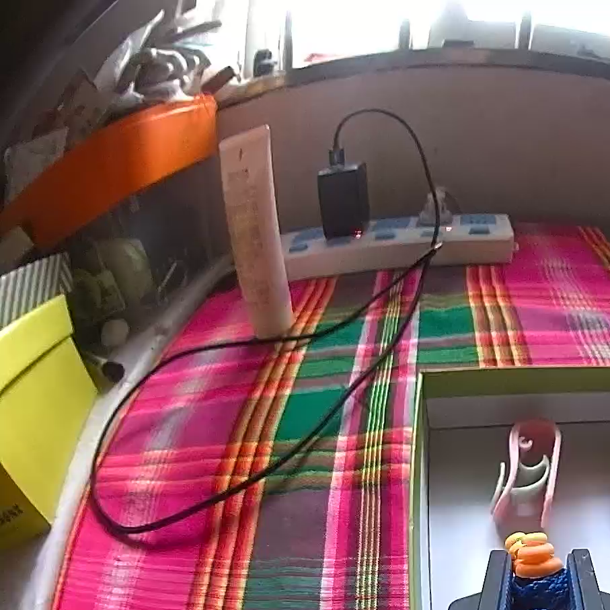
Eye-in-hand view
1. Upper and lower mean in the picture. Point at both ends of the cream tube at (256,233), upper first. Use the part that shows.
(248,129) and (275,338)
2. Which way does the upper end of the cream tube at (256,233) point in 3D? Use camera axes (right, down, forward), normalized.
x=-0.20, y=-0.91, z=-0.36
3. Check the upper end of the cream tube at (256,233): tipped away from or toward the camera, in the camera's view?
toward
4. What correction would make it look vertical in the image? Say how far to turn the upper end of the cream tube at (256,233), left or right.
turn it 7 degrees right
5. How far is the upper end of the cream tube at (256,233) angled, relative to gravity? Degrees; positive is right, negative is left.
3
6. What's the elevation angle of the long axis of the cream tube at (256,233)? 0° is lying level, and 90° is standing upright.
85 degrees
